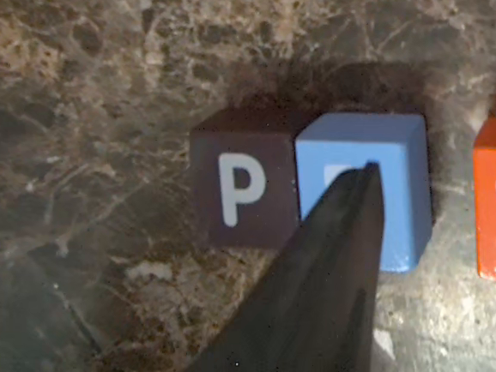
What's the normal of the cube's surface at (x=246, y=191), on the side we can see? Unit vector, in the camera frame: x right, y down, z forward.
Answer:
[-0.54, 0.44, -0.72]
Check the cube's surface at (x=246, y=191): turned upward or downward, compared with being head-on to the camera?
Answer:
Down.
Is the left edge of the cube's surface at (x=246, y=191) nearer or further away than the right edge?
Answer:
Further away.
